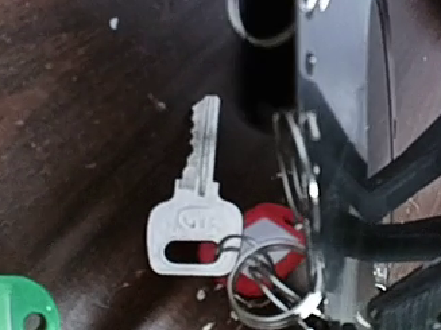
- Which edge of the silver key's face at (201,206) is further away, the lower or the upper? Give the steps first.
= Normal (right, down, forward): (0.47, -0.23, -0.85)
Result: upper
